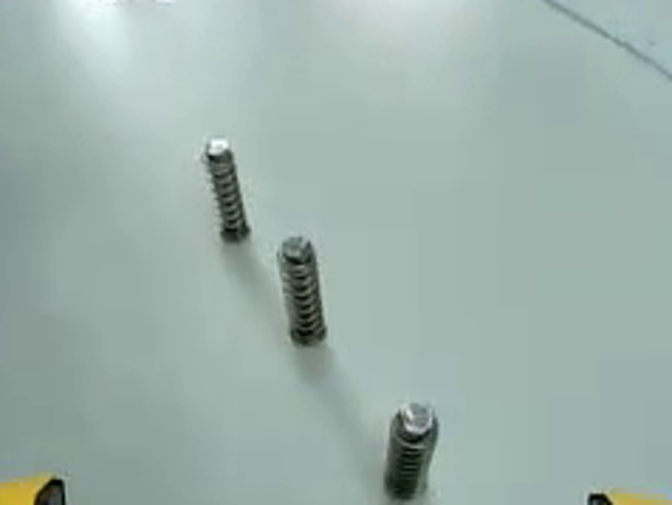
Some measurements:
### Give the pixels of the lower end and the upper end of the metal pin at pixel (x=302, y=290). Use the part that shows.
(x=310, y=343) and (x=294, y=237)

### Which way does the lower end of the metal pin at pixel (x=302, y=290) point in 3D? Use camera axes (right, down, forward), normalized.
x=0.06, y=0.69, z=0.72

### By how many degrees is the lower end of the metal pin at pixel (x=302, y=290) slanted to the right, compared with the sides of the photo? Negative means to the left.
9

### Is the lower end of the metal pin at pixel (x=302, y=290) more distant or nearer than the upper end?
more distant

